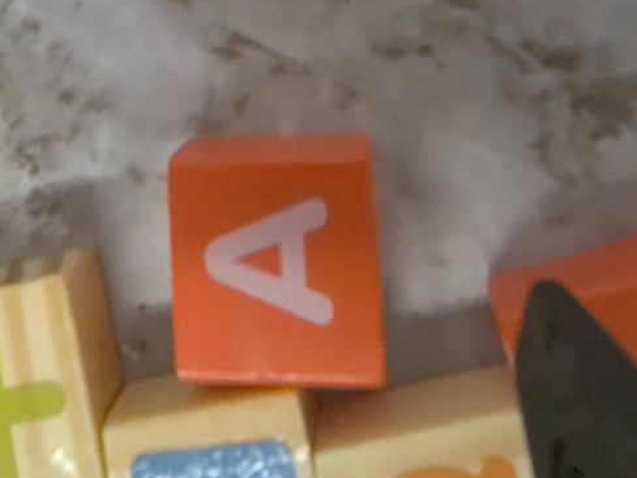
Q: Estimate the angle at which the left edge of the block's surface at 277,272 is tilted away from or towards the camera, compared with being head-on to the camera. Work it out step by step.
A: Normal (right, down, forward): x=-0.09, y=0.26, z=-0.96
Result: 8° away from the camera.
